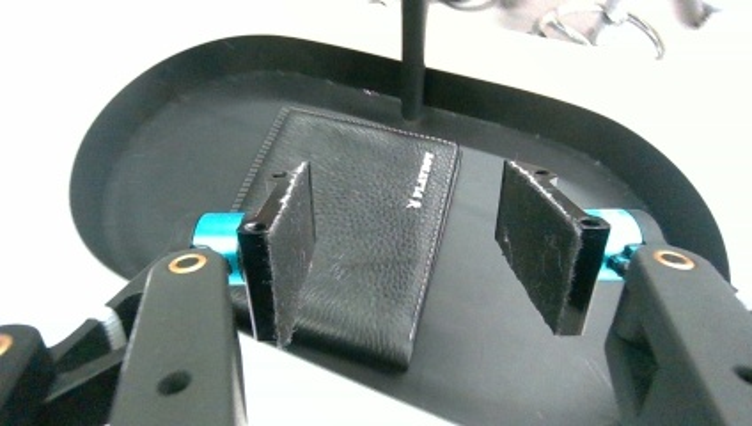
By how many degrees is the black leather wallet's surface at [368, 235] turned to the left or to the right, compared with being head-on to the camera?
3° to the left
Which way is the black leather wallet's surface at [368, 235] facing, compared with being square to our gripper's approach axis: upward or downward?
upward
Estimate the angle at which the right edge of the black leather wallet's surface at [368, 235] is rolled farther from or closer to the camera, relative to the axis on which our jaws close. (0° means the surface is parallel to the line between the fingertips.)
2° closer to the camera
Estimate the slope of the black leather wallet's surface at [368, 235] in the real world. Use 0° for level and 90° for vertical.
2°
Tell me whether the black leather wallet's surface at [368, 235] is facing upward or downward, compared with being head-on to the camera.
upward
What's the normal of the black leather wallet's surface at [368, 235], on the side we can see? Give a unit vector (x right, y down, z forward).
x=-0.03, y=-0.45, z=-0.89
